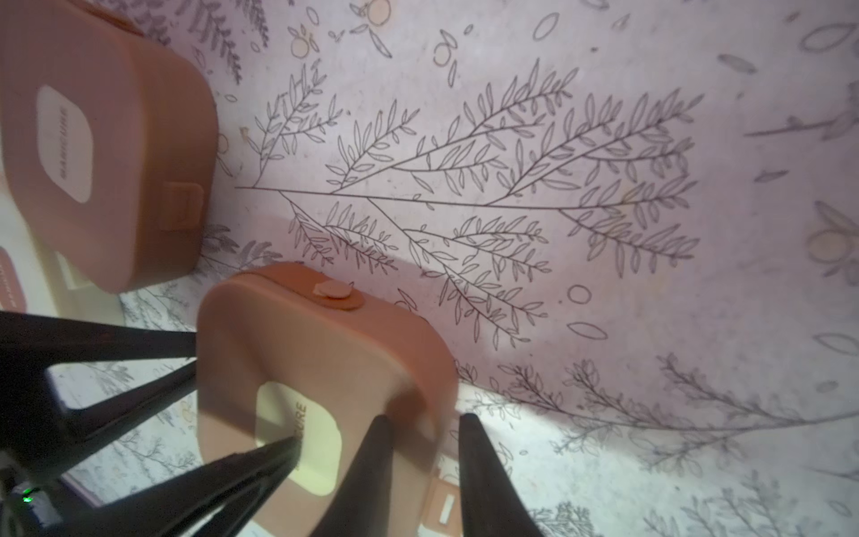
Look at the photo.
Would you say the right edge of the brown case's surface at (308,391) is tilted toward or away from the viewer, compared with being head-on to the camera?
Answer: Toward the viewer
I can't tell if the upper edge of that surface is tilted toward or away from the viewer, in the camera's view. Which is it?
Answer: Toward the viewer
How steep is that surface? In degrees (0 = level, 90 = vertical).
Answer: 0 degrees
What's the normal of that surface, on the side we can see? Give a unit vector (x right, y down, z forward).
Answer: [-0.33, 0.21, -0.92]
